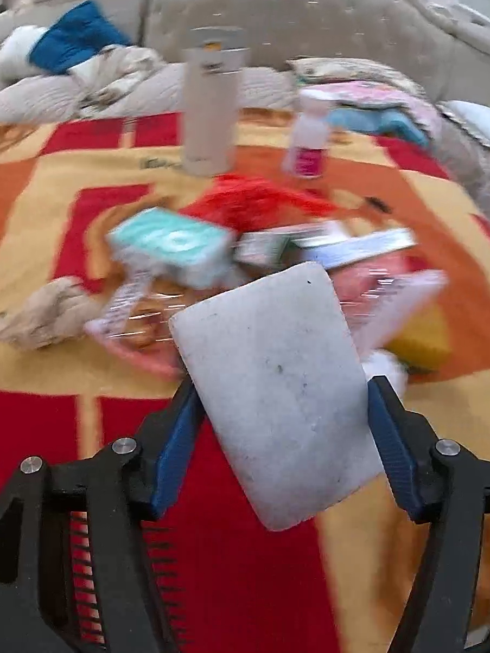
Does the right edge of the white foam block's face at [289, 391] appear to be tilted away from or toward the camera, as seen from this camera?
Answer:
Away from the camera.
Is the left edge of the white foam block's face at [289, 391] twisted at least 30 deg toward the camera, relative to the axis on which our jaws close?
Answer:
No.
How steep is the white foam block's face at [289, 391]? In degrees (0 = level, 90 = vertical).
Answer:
31 deg.
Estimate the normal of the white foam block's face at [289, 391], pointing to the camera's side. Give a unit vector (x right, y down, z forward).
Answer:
x=0.20, y=-0.07, z=-0.98
